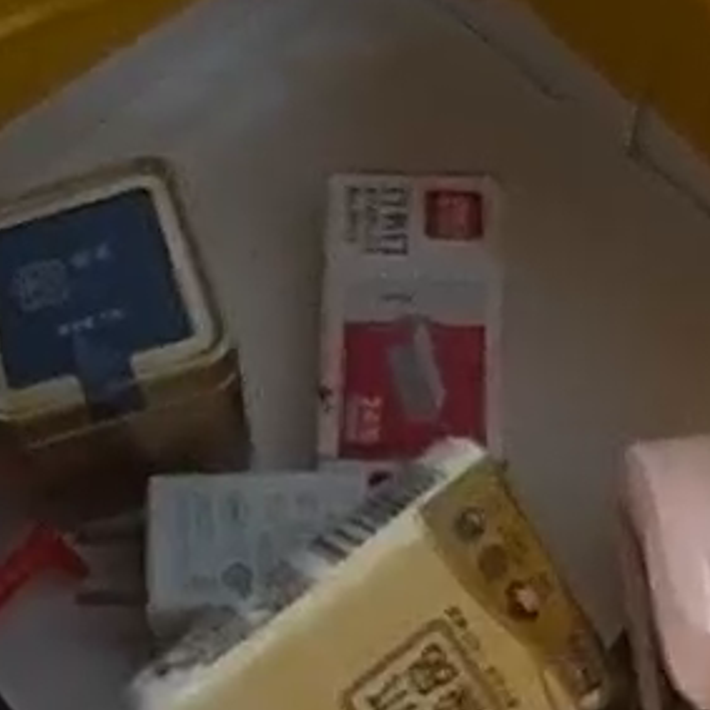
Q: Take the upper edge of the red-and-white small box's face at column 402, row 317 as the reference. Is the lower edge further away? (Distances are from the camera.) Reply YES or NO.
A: NO
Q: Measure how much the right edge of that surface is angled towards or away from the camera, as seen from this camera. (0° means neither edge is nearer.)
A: away from the camera by 2 deg
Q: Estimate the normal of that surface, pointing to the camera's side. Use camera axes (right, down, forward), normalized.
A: x=0.00, y=-0.48, z=-0.88
